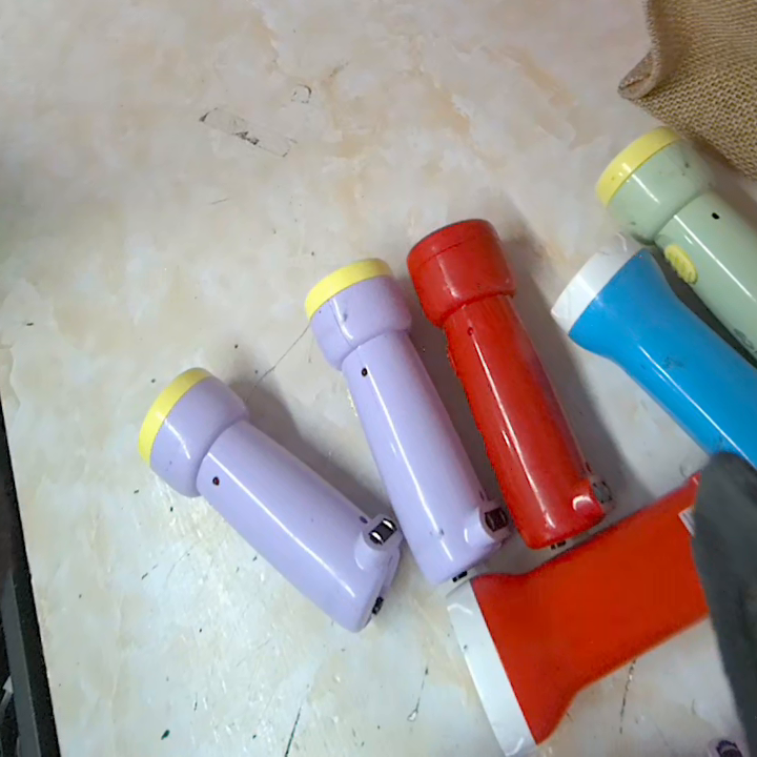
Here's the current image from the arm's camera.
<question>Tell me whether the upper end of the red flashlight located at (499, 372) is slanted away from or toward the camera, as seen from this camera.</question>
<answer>Away from the camera</answer>
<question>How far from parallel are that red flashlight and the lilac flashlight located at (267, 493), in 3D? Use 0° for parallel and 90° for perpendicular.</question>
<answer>36°</answer>
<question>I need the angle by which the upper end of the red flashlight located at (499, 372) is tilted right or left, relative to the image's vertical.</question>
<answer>Left by 23°</answer>
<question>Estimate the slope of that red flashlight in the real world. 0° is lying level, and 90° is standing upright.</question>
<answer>4°</answer>
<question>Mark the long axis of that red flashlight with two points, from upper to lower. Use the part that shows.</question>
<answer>(439, 230) and (569, 539)</answer>
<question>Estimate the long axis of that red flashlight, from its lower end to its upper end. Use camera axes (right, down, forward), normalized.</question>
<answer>(-0.34, -0.92, 0.21)</answer>
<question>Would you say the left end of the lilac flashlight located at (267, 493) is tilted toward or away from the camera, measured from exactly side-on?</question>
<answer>Away from the camera</answer>
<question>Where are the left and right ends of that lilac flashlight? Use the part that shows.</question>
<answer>(159, 395) and (384, 599)</answer>
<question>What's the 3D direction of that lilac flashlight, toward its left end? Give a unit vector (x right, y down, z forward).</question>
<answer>(-0.81, -0.52, 0.27)</answer>
